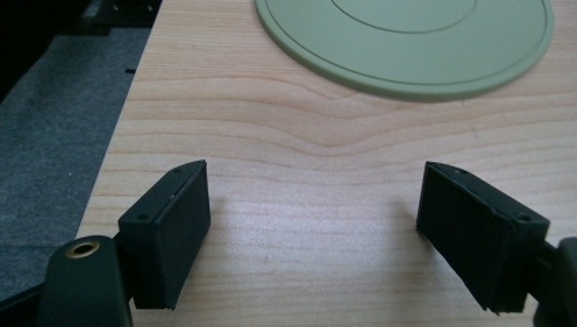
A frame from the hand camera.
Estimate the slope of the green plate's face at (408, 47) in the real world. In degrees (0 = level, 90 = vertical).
1 degree
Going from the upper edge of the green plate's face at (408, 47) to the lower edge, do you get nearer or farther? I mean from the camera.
nearer
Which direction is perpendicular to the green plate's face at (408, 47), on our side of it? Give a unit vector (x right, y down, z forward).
(0.01, -0.48, -0.88)
